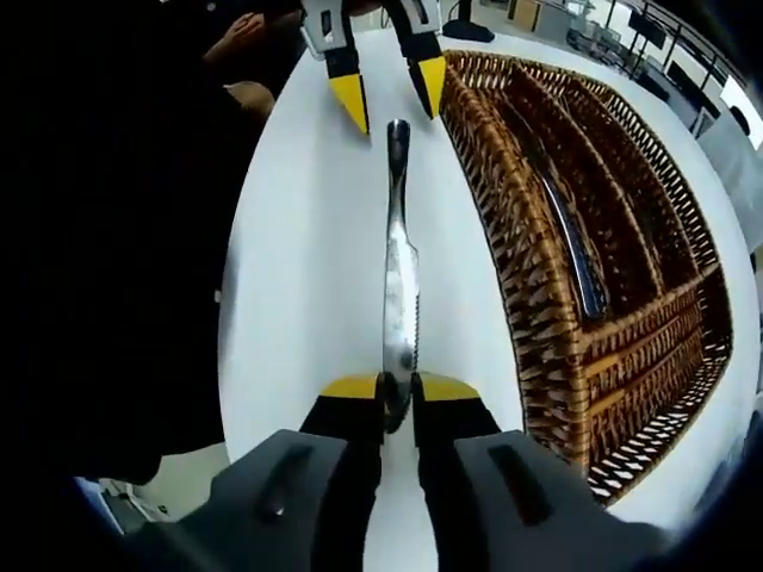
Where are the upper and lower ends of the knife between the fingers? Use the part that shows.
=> 394,119 and 403,431
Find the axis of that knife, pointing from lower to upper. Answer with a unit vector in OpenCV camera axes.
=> (0.00, -0.97, 0.25)
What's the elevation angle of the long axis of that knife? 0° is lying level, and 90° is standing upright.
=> 3 degrees
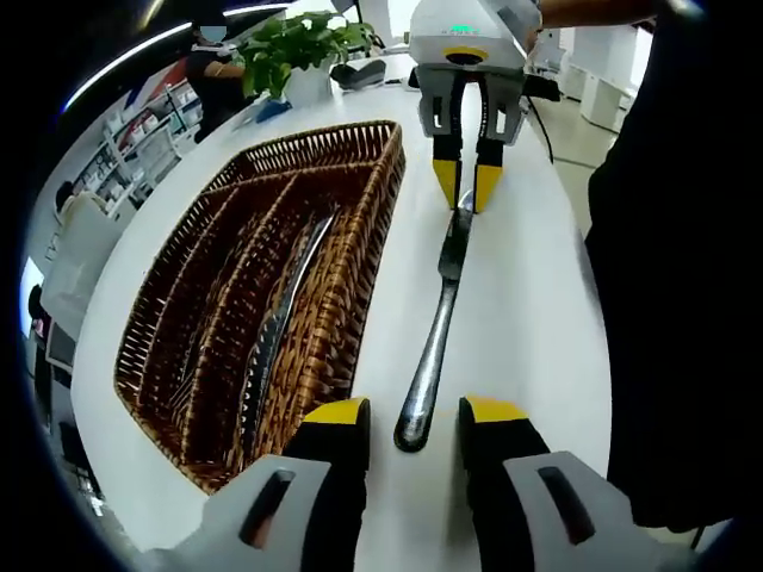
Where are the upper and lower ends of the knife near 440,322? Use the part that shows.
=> 466,189 and 407,452
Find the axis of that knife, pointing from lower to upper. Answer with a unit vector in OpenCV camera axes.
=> (0.30, -0.83, 0.47)
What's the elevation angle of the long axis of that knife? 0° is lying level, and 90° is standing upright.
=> 0 degrees
